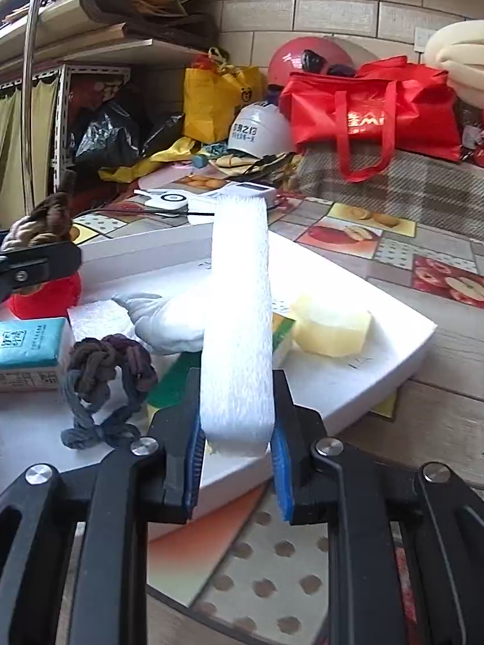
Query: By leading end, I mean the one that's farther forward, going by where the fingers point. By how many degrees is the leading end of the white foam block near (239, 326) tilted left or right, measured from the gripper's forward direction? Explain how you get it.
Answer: Ends: upper (241, 196); lower (236, 455)
Axis, lower to upper (right, down, forward): [0.01, -0.83, 0.56]
Fingers: [-0.02, -0.35, 0.94]
Result: 1° right
